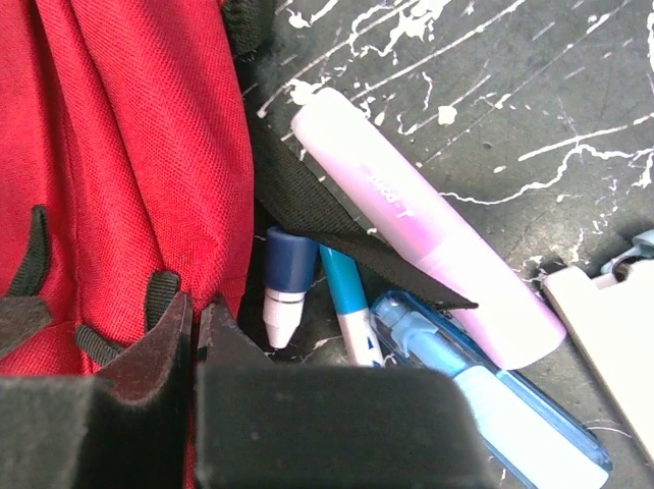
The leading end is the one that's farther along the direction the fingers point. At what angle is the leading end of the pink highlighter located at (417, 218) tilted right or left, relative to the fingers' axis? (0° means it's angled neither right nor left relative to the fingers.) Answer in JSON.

{"direction": "left", "degrees": 35}

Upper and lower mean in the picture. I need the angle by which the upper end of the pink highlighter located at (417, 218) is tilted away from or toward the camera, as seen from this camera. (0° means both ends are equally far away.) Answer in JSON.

{"direction": "away", "degrees": 7}

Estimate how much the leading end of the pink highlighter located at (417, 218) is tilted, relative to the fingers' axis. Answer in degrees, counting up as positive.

17

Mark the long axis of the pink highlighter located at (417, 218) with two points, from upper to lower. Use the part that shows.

(307, 103) and (546, 354)

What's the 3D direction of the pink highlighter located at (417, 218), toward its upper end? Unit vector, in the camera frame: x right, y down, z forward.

x=-0.63, y=-0.76, z=0.18

